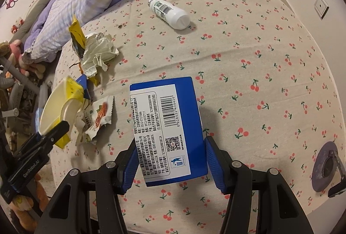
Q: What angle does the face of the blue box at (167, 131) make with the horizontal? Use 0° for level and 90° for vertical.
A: 23 degrees
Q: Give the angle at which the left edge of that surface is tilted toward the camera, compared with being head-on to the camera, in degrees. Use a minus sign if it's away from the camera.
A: 4
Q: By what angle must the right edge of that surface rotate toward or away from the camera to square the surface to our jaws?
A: Turn it toward the camera by 7 degrees
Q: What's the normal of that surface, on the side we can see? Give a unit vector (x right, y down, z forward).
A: x=0.11, y=-0.08, z=-0.99
